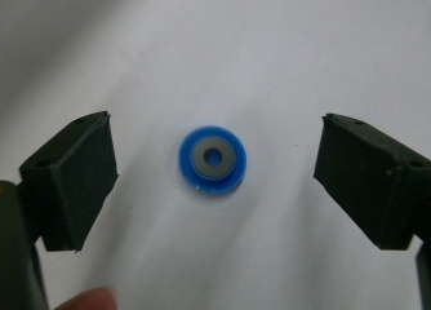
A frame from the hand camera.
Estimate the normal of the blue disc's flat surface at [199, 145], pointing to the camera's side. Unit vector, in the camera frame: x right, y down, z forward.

x=0.12, y=-0.32, z=-0.94

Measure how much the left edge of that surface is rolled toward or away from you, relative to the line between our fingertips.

4° toward

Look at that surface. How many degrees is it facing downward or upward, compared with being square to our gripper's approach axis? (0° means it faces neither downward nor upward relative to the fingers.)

36° up

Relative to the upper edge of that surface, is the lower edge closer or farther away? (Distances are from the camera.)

closer

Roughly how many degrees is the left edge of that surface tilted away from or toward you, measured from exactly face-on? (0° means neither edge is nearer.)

4° toward

